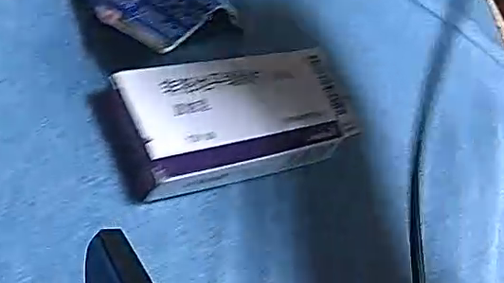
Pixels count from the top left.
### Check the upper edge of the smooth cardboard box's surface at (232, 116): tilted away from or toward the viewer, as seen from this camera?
away

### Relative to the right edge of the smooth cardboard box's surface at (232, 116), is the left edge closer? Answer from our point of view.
yes

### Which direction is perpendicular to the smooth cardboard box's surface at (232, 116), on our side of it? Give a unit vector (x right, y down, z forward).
(0.53, -0.50, -0.68)

